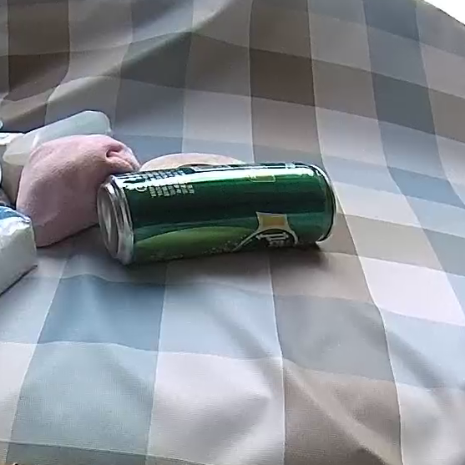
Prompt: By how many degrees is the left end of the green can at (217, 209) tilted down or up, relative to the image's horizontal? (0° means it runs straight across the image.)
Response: 5 degrees down

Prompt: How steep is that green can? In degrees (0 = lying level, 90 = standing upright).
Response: 1 degree

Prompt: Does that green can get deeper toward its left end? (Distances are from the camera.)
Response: nope

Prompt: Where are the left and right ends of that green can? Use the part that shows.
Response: (99, 223) and (336, 202)

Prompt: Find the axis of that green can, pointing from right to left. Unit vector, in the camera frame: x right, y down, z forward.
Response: (-0.90, 0.12, -0.42)

